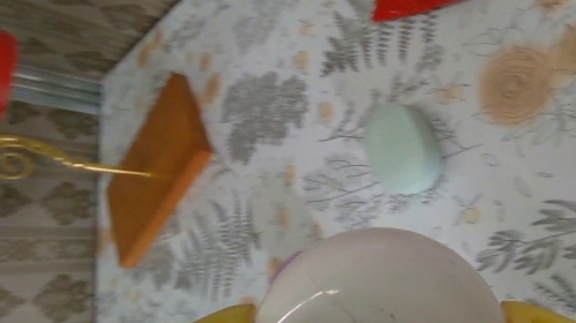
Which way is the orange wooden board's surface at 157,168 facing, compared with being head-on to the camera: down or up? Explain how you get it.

Normal (right, down, forward): (-0.77, -0.12, -0.63)
Result: Up

